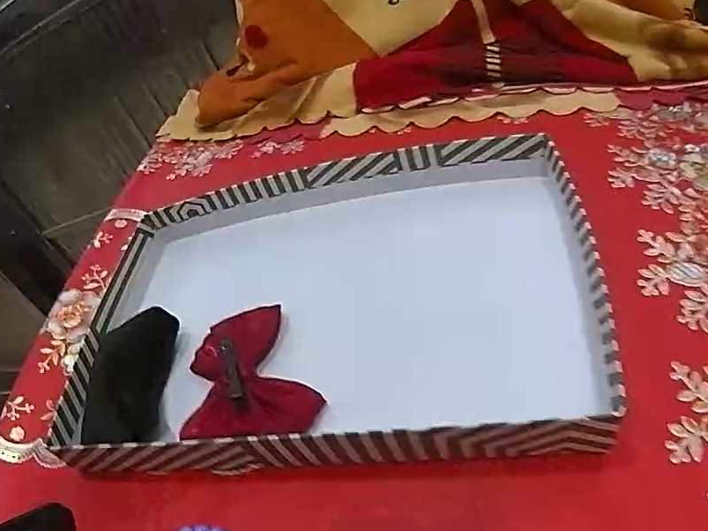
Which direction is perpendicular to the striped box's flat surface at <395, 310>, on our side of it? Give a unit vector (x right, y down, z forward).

(-0.28, -0.70, -0.65)

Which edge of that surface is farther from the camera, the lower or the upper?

The upper edge.

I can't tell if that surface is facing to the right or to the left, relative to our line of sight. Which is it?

To the left.

